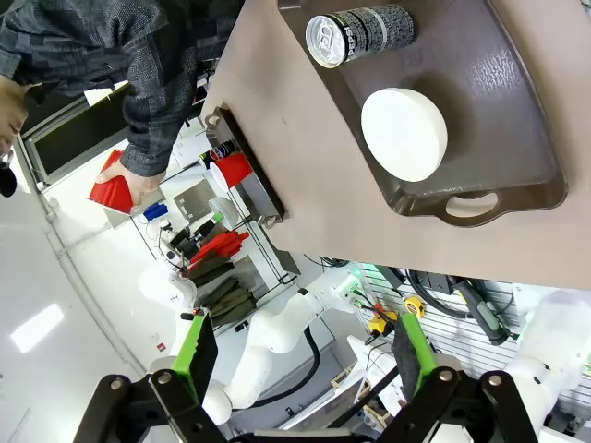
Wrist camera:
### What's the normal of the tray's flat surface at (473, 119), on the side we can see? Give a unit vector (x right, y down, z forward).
x=-0.78, y=0.53, z=-0.34

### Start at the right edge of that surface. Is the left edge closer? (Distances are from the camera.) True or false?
False

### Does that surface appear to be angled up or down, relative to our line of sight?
Down

